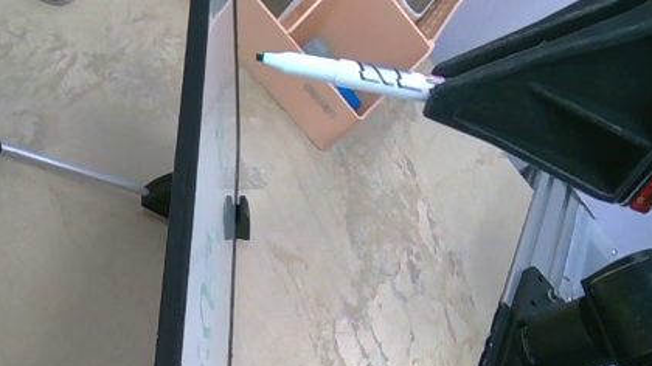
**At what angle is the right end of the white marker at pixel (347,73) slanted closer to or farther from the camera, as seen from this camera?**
2 degrees farther

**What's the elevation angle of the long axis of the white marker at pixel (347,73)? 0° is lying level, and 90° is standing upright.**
31 degrees

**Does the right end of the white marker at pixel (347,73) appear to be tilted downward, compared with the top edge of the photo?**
Yep

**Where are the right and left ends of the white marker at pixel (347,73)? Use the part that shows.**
(440,91) and (256,56)

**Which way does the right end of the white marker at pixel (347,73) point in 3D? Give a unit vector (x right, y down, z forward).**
(0.98, 0.21, 0.05)

